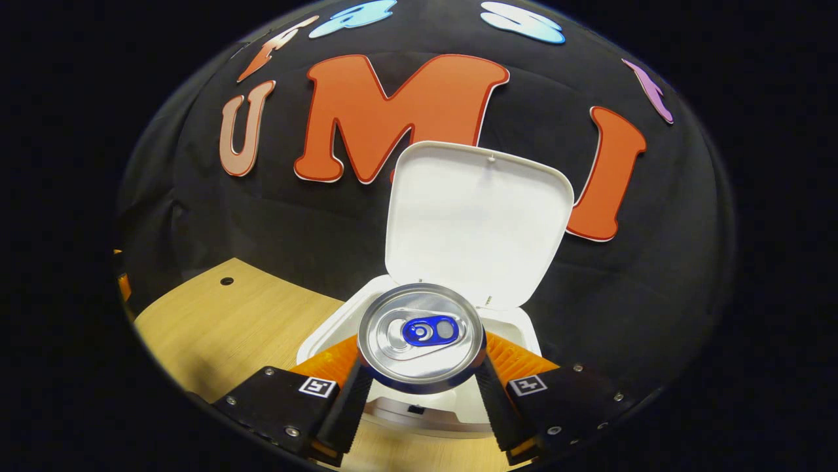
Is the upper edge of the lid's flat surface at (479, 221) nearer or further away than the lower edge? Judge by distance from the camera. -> Nearer
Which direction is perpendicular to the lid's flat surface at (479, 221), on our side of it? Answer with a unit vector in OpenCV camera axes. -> [-0.32, 0.28, -0.91]
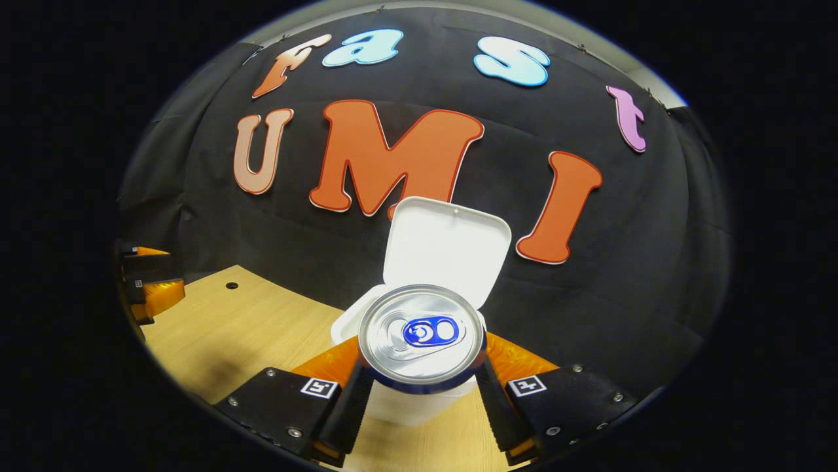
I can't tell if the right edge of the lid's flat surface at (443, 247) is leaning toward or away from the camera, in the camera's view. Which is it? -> Toward
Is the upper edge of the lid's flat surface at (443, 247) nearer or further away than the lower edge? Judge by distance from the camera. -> Nearer
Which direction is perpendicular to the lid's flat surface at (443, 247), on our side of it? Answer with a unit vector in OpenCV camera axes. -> [-0.26, 0.18, -0.95]
